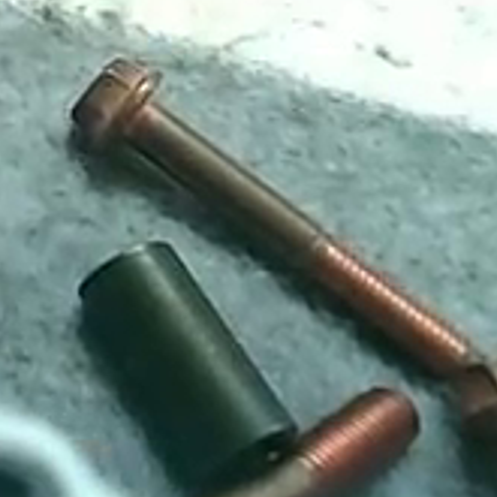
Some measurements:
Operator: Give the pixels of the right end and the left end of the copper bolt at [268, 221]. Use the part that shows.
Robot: [468, 372] and [89, 87]
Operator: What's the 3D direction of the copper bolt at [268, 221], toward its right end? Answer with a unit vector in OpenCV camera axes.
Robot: (0.78, 0.62, 0.11)
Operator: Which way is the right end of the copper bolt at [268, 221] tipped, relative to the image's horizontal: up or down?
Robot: down
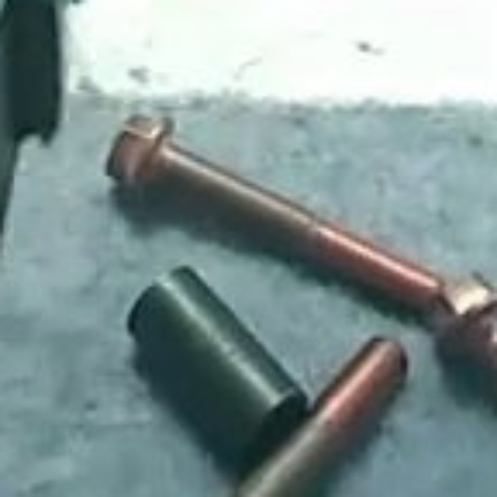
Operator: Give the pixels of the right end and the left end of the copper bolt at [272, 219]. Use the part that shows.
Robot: [438, 300] and [114, 143]
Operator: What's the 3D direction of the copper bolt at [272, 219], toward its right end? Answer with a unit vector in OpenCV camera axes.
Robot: (0.91, 0.41, -0.04)
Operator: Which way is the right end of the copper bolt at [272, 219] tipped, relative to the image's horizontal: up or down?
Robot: down
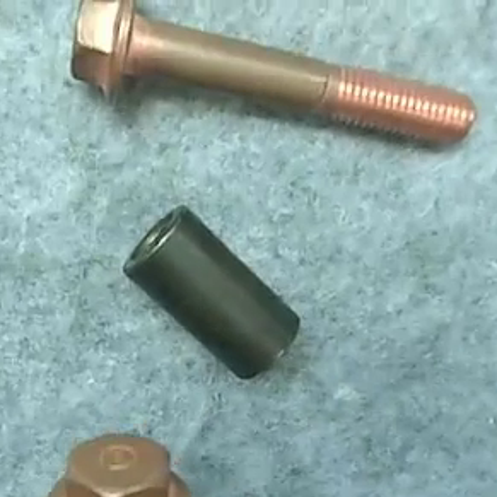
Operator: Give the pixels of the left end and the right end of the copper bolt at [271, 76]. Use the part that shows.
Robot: [75, 29] and [473, 124]
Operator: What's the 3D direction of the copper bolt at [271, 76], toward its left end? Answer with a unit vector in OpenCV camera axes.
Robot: (-0.95, -0.21, -0.22)
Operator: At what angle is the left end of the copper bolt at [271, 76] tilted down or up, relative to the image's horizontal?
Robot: up by 13°
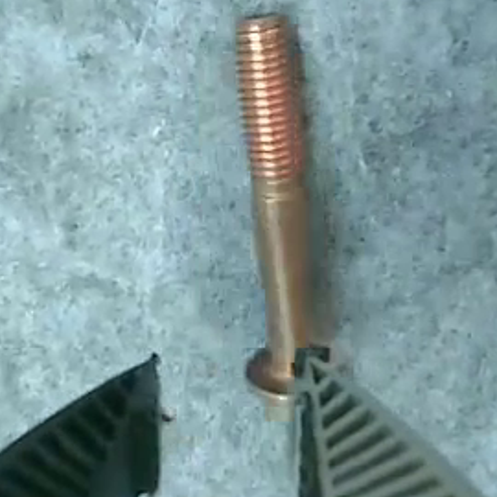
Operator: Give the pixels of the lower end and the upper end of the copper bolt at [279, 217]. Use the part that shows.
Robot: [287, 418] and [272, 14]
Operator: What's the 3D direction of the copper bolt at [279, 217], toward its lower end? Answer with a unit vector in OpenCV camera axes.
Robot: (0.05, 0.90, 0.43)
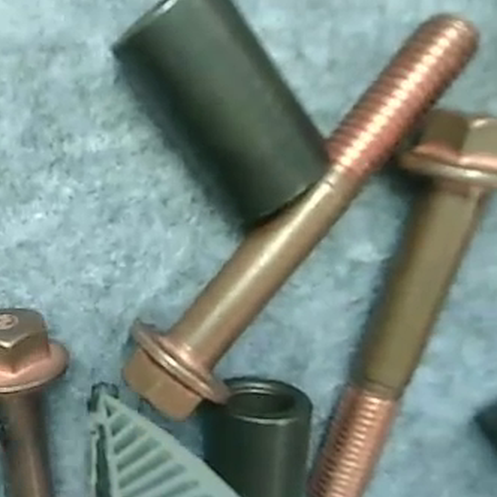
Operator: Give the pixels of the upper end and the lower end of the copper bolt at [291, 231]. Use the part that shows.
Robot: [467, 21] and [148, 401]
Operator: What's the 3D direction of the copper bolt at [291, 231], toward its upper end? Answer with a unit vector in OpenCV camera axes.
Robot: (0.62, -0.78, 0.08)
